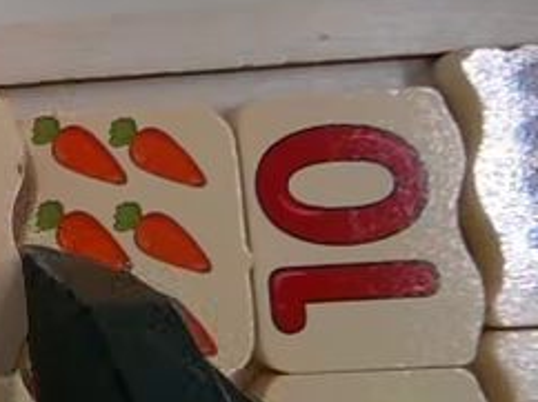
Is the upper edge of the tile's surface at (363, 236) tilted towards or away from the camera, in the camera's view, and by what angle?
5° away from the camera
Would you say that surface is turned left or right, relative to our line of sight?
right
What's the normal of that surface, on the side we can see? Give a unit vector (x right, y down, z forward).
[0.35, -0.11, -0.93]
